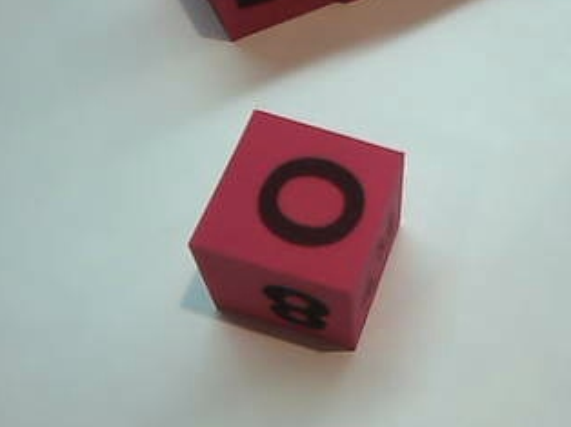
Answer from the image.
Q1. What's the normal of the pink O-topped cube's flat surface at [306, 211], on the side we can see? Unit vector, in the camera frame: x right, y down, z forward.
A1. [-0.08, -0.46, -0.89]

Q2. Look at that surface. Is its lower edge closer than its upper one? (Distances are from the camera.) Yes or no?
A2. yes

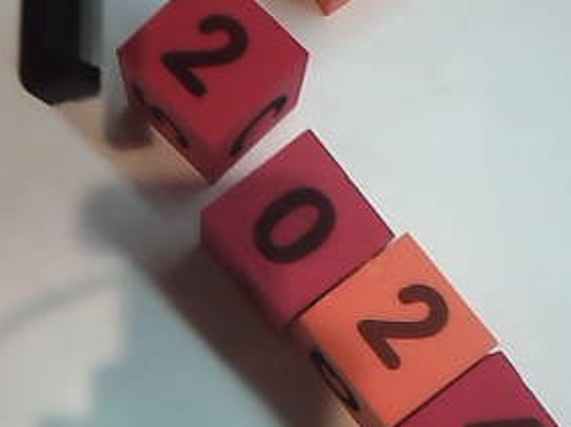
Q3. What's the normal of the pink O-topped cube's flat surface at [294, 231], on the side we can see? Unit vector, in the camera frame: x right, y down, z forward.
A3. [0.09, -0.24, -0.97]

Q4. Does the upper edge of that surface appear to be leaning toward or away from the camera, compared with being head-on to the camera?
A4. away

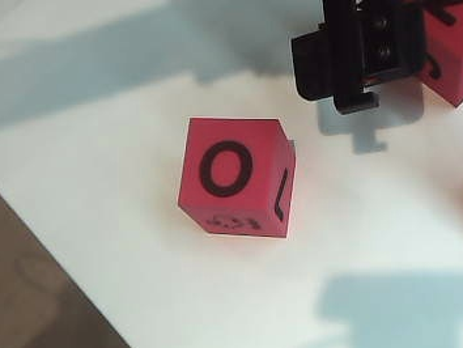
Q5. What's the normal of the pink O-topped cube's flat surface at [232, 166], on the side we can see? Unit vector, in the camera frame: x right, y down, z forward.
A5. [-0.28, -0.36, -0.89]

